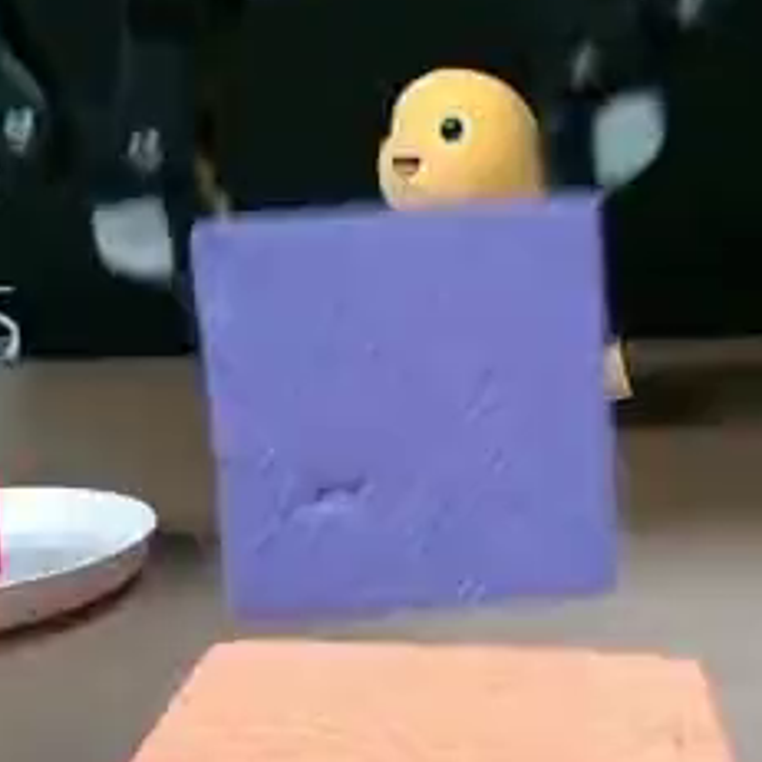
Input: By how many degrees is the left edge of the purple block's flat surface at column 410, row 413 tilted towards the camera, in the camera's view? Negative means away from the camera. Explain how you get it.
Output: Normal (right, down, forward): [-0.12, -0.04, -0.99]
Result: -6
